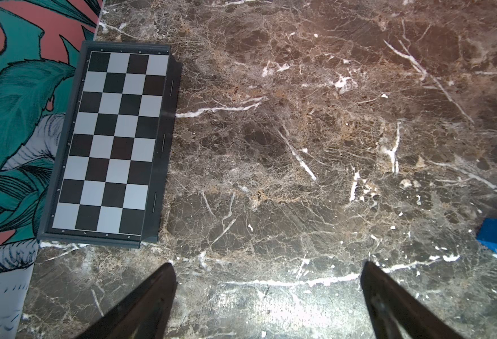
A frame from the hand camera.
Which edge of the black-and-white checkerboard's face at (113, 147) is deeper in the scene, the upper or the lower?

The upper edge

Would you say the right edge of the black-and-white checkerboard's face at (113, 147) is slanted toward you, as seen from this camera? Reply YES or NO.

YES

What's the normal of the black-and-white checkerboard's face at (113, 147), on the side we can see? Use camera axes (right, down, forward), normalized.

(-0.11, -0.14, -0.98)

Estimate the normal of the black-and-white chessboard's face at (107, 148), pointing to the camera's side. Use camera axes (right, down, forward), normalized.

(-0.11, -0.14, -0.98)

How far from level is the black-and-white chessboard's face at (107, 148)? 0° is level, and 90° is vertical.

0 deg

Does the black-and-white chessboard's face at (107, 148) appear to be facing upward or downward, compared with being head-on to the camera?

Upward

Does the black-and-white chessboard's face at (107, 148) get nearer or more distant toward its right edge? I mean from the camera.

Nearer

